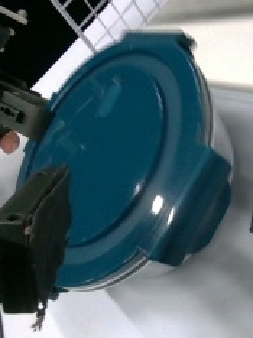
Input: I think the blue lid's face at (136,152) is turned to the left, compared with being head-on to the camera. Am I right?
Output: Yes.
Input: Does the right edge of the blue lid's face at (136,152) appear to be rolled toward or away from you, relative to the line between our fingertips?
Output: Toward.
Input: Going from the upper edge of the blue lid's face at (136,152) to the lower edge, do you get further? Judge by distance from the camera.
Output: No.
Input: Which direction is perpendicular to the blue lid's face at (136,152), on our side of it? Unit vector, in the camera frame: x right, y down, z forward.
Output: (-0.66, -0.38, -0.65)
